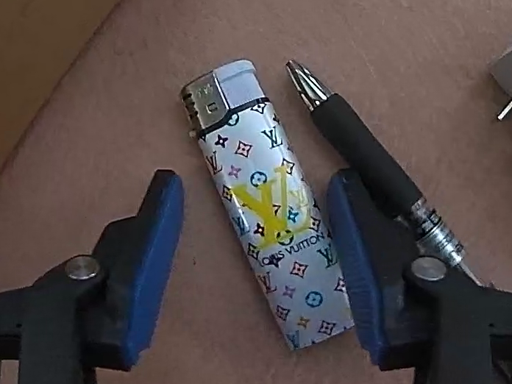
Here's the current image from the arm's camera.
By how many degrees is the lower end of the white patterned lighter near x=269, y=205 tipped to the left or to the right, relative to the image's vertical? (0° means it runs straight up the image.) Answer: 23 degrees right.
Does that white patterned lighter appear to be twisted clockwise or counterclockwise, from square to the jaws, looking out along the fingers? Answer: CCW.
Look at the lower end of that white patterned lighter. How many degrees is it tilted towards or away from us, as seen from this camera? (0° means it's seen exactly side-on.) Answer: 3 degrees towards.
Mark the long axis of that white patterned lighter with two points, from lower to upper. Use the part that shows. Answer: x=327, y=340 and x=213, y=69
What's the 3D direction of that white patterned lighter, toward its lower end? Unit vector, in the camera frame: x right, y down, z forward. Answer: x=0.38, y=0.92, z=-0.09
